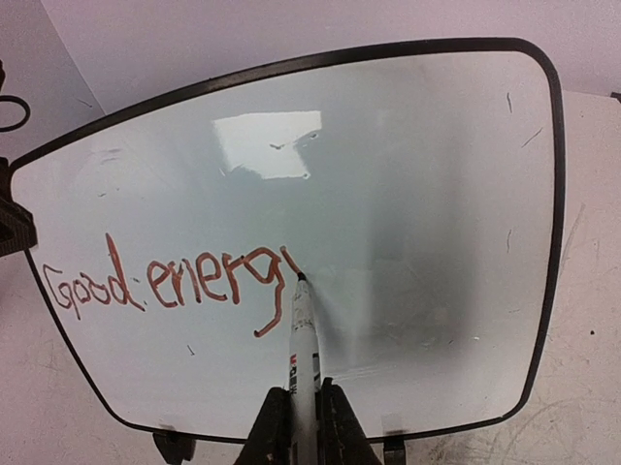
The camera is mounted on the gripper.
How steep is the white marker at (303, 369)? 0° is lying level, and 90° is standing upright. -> 31°.
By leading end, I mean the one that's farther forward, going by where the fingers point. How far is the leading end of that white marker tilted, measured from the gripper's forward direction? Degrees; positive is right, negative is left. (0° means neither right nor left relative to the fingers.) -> -1
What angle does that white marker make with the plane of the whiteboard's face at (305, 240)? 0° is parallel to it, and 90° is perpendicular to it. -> 82°.
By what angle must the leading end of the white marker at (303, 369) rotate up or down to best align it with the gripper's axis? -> Turn it 7° up.
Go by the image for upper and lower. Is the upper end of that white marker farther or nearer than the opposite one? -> Farther.
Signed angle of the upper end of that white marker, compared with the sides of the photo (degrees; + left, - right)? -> 1
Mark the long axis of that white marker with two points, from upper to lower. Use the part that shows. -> (301, 273) and (305, 464)
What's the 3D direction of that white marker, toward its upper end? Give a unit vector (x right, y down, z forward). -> x=-0.03, y=-0.32, z=0.95
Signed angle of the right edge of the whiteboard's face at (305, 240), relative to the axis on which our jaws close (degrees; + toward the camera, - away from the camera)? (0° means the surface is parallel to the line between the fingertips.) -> 7
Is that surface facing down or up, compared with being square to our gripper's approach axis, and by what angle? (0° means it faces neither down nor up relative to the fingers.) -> 7° up.
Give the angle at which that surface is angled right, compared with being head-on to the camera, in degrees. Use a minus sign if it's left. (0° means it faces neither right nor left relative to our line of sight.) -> -8
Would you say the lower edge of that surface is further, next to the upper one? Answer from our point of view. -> Yes.
